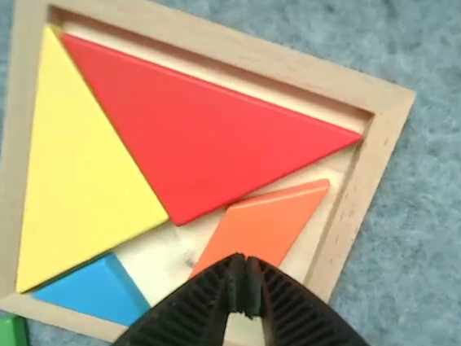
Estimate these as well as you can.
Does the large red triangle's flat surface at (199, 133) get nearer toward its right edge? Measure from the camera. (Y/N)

Y

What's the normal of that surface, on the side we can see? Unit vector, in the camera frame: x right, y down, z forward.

(-0.15, 0.21, -0.97)

